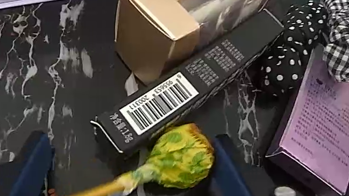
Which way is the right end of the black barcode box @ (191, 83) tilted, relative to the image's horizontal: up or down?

Up.

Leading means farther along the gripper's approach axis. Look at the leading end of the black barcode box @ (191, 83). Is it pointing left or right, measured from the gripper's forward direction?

Right.

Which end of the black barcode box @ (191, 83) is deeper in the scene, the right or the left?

Right.

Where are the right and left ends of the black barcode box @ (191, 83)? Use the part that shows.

(275, 17) and (103, 145)

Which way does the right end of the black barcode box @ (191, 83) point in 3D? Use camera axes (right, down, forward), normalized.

(0.72, -0.52, 0.46)

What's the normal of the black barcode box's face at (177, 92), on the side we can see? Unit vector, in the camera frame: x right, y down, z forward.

(0.24, -0.43, -0.87)

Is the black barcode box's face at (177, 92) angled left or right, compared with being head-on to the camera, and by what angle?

Right by 16 degrees.

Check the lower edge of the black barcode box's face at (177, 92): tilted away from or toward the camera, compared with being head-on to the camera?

Toward.

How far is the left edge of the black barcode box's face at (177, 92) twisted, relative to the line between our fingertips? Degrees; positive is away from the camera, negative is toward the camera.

-5

